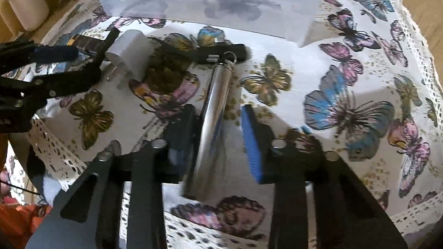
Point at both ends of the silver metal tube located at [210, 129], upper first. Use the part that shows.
[223, 57] and [196, 200]
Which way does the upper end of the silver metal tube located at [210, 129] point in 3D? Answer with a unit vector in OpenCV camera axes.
x=0.15, y=-0.93, z=0.34
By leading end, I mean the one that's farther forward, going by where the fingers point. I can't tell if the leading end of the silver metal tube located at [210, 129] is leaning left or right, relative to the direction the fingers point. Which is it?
Right.
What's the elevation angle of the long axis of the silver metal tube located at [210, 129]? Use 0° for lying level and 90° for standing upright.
2°.
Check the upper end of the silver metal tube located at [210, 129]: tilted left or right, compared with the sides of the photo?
Right.
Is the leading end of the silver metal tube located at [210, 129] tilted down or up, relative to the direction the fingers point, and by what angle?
37° up.
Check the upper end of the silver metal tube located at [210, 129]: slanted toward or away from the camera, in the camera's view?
Away.
